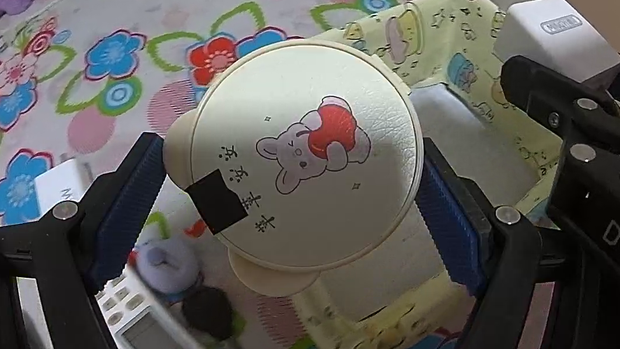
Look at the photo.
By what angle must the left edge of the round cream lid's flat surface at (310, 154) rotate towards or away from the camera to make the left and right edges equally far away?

turn it towards the camera by 6 degrees

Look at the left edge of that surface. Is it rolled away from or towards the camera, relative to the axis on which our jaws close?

away

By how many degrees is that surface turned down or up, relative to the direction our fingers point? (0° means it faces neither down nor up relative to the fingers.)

up by 40 degrees

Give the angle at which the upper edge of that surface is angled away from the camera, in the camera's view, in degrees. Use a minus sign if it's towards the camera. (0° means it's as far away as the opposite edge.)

6

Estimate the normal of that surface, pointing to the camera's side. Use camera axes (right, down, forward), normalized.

[-0.11, -0.05, -0.99]

